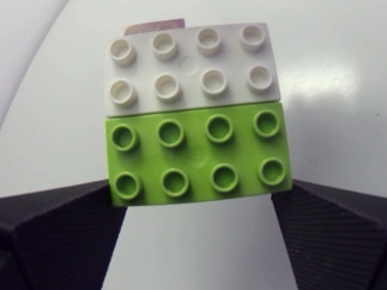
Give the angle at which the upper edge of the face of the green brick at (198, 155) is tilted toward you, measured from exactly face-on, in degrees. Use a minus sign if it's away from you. -2
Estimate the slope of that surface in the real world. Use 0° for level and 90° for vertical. 31 degrees.
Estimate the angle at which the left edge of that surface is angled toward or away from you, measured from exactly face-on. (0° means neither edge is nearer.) 2 degrees away from me.
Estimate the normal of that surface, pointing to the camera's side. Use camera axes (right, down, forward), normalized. [-0.05, -0.07, -1.00]
